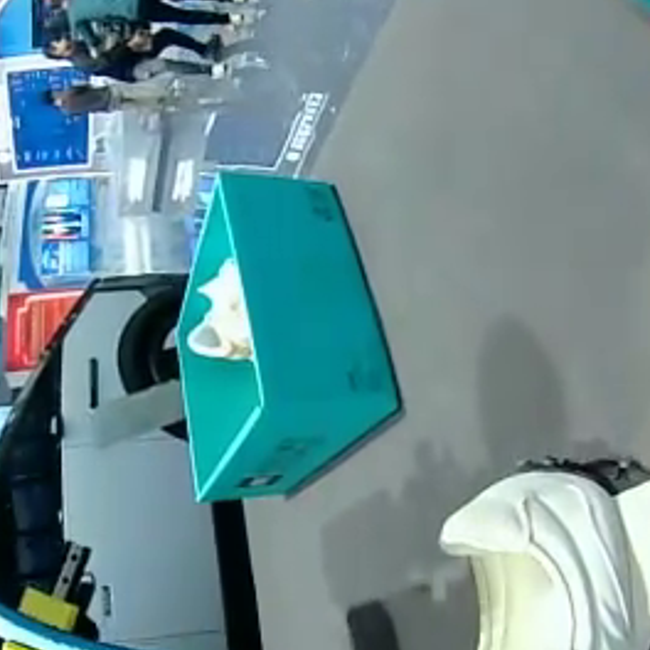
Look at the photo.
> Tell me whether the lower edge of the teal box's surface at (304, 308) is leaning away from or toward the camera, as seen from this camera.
Toward.
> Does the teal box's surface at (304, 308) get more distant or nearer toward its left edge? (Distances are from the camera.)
Nearer.
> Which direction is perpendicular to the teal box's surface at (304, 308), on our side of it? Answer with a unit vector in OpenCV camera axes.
[0.39, -0.51, -0.76]
